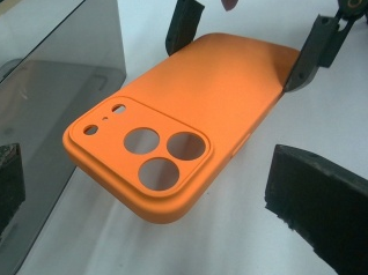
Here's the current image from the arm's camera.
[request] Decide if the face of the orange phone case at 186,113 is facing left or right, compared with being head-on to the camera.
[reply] right
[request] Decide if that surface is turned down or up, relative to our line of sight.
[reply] up
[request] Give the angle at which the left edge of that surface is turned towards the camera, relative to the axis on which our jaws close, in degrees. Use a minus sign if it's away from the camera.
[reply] -5
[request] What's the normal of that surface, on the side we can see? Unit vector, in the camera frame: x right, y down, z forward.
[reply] [0.09, -0.69, -0.72]
